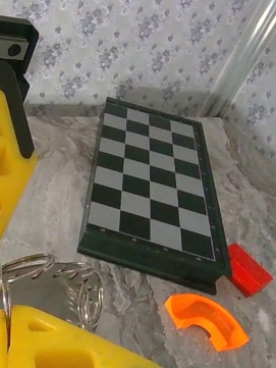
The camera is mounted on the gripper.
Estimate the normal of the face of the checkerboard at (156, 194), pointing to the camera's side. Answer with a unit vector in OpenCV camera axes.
[0.35, -0.73, -0.59]
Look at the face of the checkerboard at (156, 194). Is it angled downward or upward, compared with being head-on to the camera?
up
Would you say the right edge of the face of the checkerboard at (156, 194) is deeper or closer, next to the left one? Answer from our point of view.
deeper
